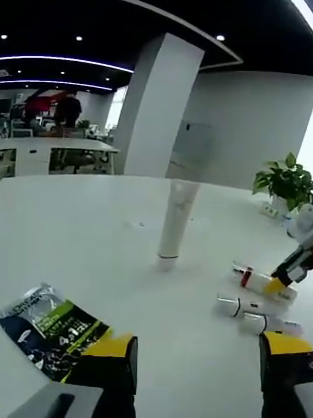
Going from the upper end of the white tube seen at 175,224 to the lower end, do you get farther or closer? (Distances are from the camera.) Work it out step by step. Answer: Ends: lower 164,269; upper 186,180
Axis, upper to lower (right, down, forward): (-0.19, 0.93, 0.32)
Result: Farther.
